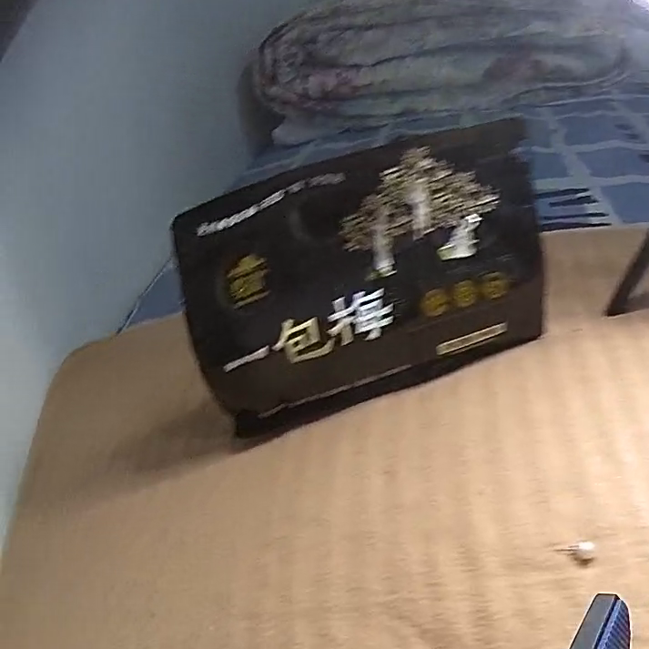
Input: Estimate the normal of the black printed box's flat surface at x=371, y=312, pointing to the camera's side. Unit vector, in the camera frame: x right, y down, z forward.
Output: (-0.03, 0.15, -0.99)
